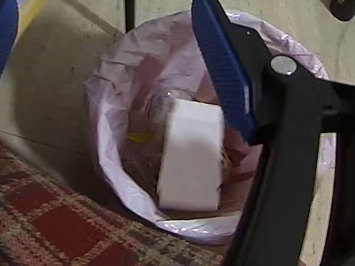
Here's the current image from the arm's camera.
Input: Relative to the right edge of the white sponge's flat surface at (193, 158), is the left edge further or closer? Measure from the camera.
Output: closer
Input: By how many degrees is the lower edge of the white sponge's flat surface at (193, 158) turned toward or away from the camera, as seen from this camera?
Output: 7 deg toward
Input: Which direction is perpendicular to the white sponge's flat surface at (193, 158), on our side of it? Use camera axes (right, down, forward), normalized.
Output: (0.35, -0.17, -0.92)
